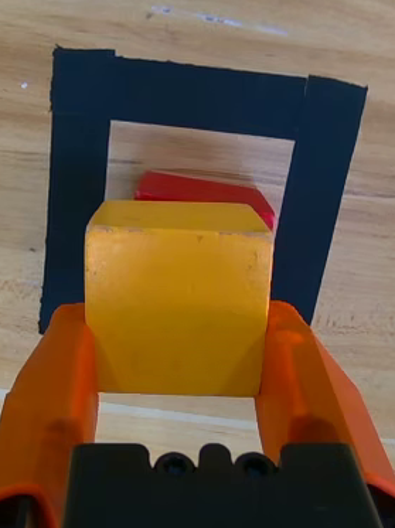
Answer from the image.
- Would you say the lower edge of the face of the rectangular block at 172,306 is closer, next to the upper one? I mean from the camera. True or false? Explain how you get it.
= Normal (right, down, forward): [0.03, 0.29, -0.96]
Result: False
